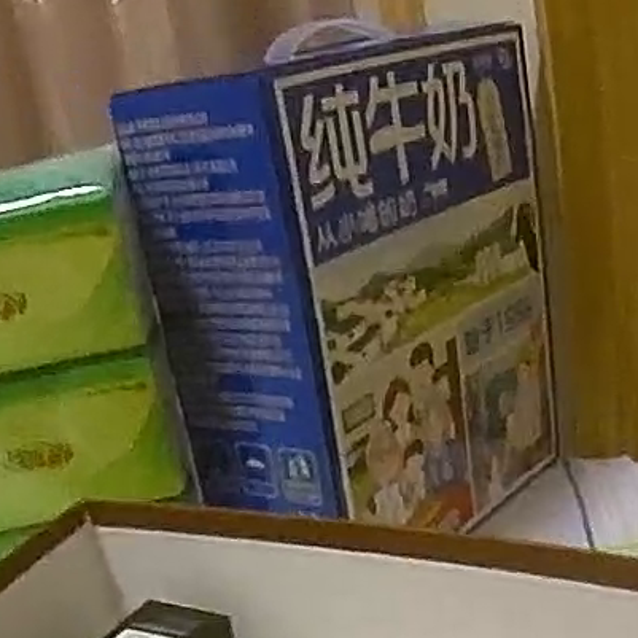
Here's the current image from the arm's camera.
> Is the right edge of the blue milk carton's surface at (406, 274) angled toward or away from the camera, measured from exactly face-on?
Away
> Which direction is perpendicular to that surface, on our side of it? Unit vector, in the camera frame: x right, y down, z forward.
(0.79, 0.06, -0.61)
